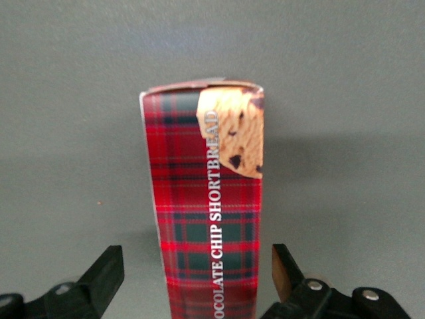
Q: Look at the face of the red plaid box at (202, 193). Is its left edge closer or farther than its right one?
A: Farther
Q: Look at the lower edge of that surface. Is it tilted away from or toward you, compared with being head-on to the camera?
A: Away
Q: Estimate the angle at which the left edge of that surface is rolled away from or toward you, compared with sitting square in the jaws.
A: 5 degrees away
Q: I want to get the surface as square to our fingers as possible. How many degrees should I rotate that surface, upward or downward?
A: Turn it 8 degrees up
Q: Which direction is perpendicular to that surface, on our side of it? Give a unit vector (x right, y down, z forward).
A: [-0.09, 0.29, -0.95]
